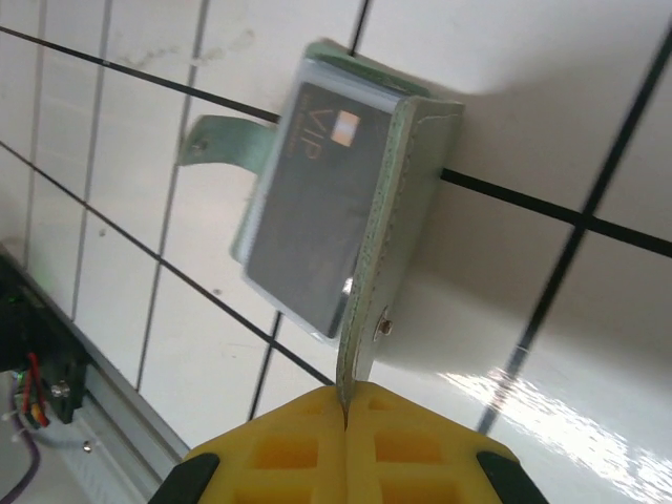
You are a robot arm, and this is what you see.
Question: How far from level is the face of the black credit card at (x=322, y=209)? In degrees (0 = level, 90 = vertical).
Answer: 2°

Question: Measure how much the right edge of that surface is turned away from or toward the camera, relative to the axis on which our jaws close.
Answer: 37° toward

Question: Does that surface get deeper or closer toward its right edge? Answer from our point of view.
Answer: Closer

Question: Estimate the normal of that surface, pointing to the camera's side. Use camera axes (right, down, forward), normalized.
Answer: (-0.61, 0.08, -0.79)

